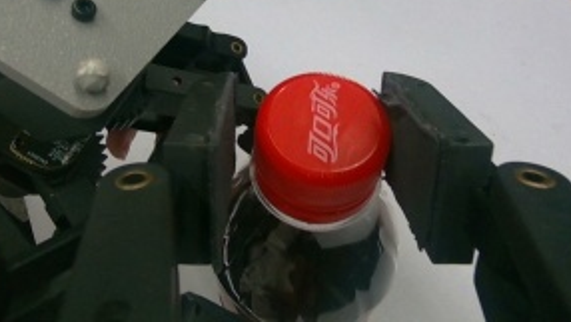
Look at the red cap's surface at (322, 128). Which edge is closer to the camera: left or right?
the left edge
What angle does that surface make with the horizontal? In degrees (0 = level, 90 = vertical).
4 degrees
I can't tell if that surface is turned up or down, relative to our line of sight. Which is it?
up
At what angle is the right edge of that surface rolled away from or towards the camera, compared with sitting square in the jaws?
3 degrees away from the camera
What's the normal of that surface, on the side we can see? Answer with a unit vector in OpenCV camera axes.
x=0.10, y=-0.47, z=-0.88
